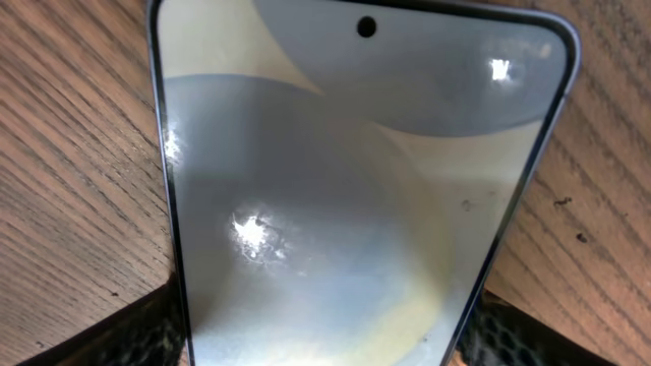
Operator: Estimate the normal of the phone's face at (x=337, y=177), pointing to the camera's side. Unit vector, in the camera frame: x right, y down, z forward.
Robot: [-0.02, 0.46, -0.89]
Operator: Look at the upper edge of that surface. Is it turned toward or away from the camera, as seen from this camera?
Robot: toward the camera
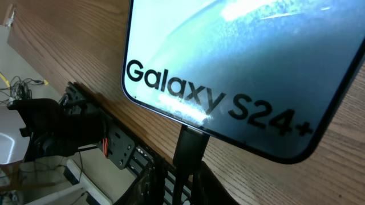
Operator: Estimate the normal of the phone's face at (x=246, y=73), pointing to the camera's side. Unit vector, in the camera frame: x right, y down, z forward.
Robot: [-0.41, 0.21, -0.89]
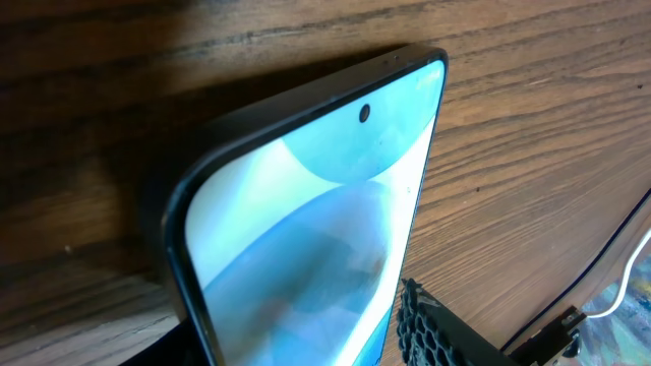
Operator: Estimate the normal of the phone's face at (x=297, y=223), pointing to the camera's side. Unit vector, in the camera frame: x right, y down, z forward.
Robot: [0.66, 0.41, -0.63]
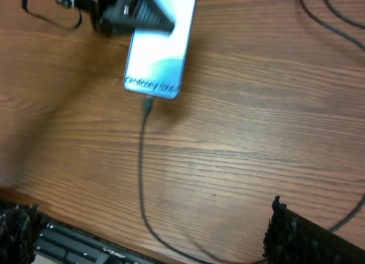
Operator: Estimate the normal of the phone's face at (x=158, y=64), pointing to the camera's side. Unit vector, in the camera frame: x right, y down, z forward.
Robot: [0.15, 0.13, -0.98]
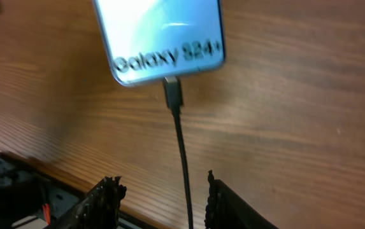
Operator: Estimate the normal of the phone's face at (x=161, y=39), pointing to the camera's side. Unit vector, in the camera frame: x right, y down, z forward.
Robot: [0.05, 0.32, -0.95]
